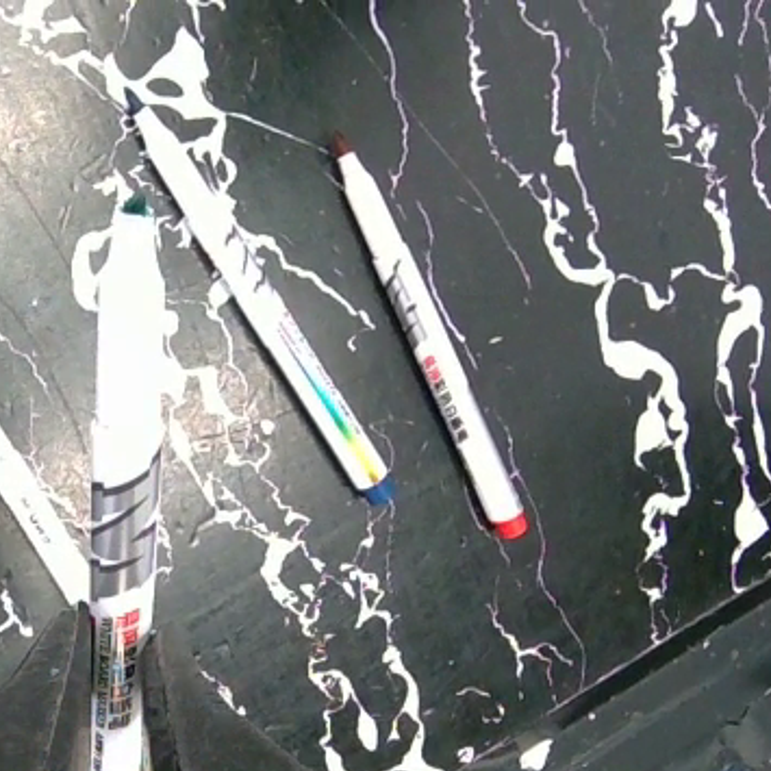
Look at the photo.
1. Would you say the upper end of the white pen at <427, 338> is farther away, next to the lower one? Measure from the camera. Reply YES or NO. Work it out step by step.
Ends: upper <337, 134>; lower <515, 538>
Axis, lower to upper (right, down, forward): x=-0.41, y=-0.86, z=-0.30
Result: NO
